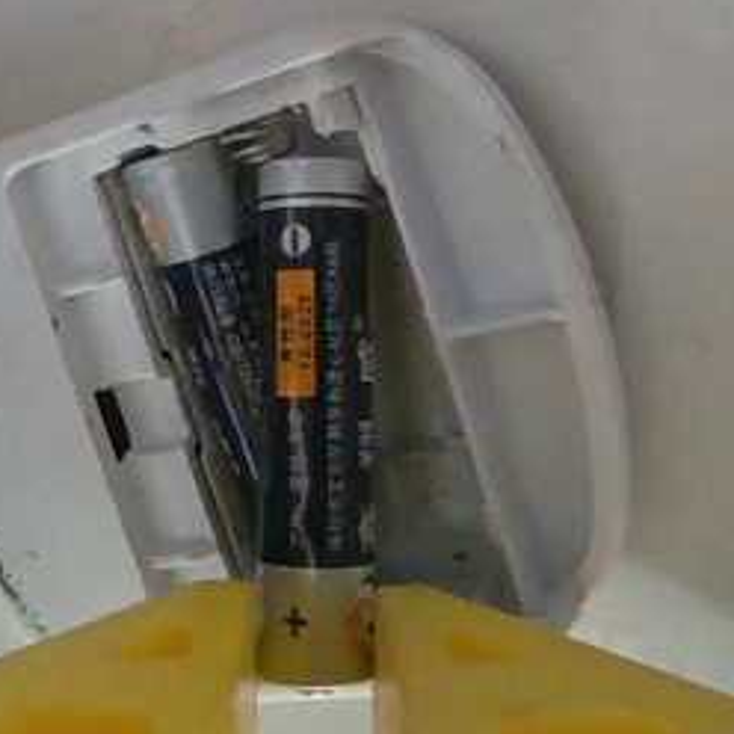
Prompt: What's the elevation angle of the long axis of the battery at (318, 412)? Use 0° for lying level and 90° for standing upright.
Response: 15 degrees

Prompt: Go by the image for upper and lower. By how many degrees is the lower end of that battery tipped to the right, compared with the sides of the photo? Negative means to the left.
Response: 0

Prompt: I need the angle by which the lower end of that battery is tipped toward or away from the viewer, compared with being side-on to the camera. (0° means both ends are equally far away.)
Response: Away from the viewer by 6 degrees

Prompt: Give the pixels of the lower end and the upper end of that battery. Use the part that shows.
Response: (316, 685) and (319, 158)

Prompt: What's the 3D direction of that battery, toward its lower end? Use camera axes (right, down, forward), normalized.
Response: (-0.01, 1.00, 0.06)

